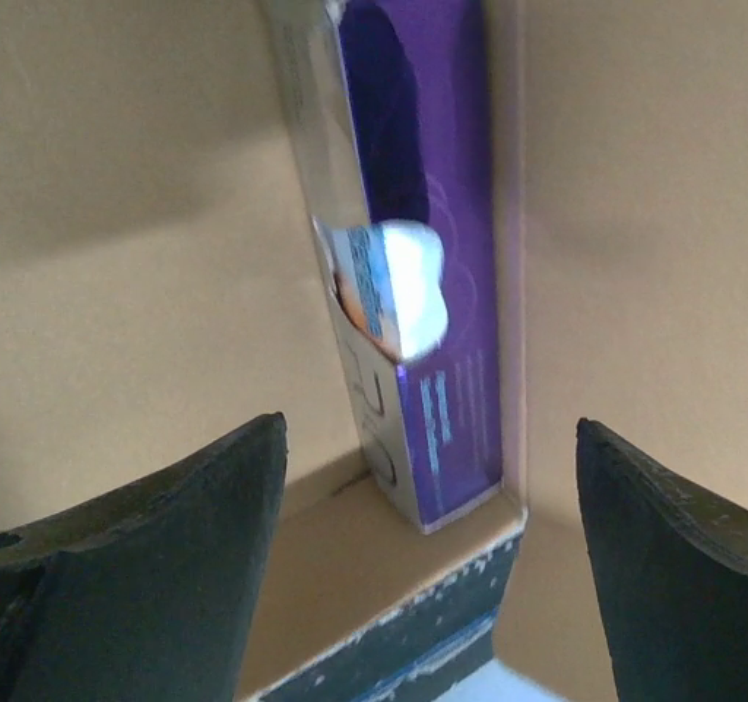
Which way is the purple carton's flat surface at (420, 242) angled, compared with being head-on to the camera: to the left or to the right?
to the right
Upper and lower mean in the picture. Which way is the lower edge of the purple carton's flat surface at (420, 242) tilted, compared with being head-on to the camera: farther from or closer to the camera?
farther from the camera
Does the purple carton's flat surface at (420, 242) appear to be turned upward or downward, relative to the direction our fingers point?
upward
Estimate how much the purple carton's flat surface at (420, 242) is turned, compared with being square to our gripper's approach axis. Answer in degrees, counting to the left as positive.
-34
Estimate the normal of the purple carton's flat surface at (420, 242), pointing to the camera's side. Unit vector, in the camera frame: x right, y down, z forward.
(0.45, 0.49, -0.75)
